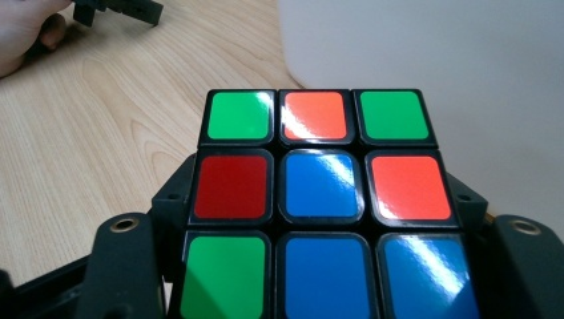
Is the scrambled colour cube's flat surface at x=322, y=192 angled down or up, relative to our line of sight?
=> up
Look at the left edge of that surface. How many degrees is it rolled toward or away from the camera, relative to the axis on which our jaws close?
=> away by 1°
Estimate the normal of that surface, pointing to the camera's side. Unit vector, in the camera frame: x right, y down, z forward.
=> [-0.01, -0.51, -0.86]
